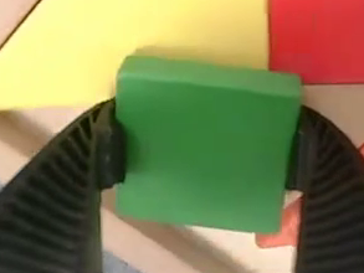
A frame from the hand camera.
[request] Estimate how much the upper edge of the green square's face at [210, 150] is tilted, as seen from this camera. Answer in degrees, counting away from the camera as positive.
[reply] -37
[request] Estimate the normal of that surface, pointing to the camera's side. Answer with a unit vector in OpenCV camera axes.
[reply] (-0.12, 0.58, -0.80)
